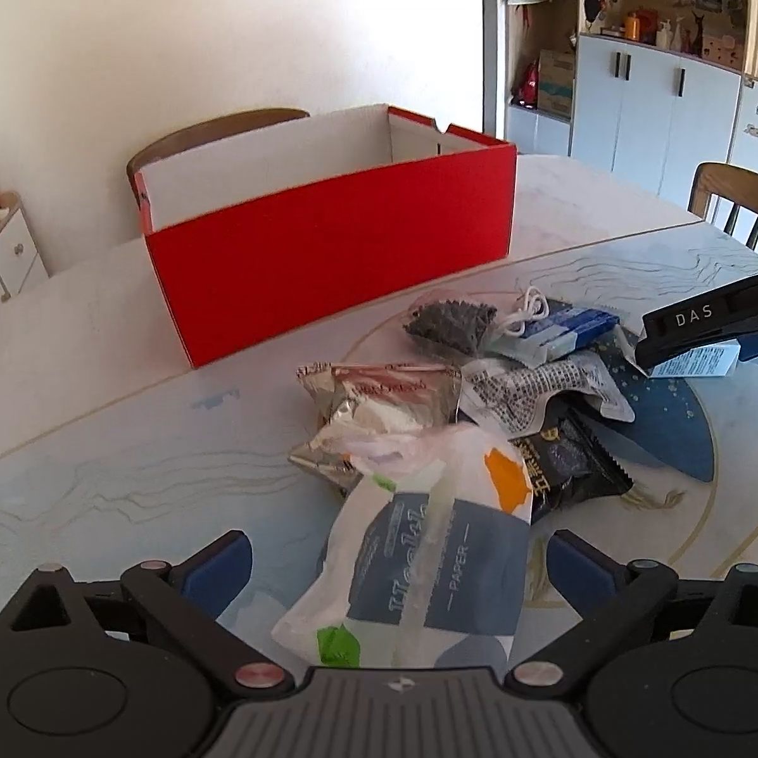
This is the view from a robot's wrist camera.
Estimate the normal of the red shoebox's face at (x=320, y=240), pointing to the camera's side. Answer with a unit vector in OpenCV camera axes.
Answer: x=0.47, y=0.61, z=-0.64
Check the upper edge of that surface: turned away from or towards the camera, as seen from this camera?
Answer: Towards
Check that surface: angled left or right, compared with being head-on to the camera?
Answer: Right
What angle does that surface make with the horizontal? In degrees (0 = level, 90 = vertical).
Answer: 88°
